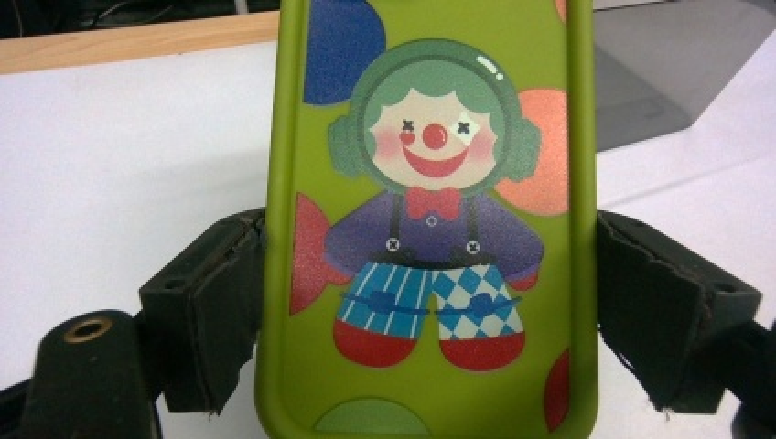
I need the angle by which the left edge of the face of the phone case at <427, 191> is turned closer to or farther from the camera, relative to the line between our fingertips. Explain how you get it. Normal (right, down, forward): [-0.02, -0.07, -1.00]
Line between the fingertips: [1.00, 0.00, 0.00]
Result: 1° farther from the camera
